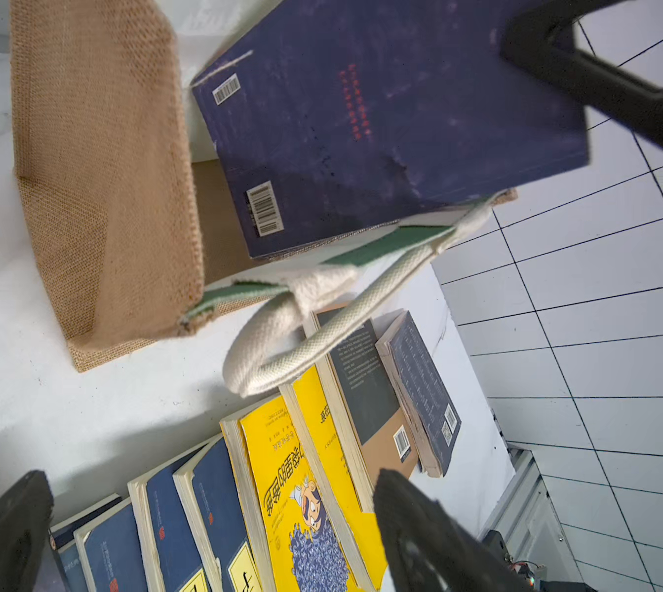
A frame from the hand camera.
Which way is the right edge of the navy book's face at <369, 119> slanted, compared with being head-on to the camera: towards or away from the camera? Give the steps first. Normal (right, down, forward): [-0.47, 0.35, -0.81]
Result: towards
